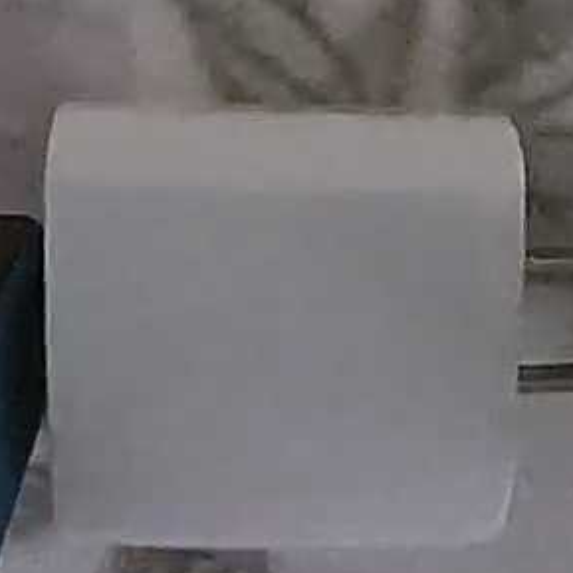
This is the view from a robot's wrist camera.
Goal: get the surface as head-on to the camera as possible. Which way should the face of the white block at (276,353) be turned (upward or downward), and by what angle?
turn it 16° upward

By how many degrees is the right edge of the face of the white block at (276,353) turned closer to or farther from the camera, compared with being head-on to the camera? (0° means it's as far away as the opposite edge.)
3° closer to the camera

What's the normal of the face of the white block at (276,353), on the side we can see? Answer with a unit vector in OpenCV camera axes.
[-0.04, 0.22, -0.97]

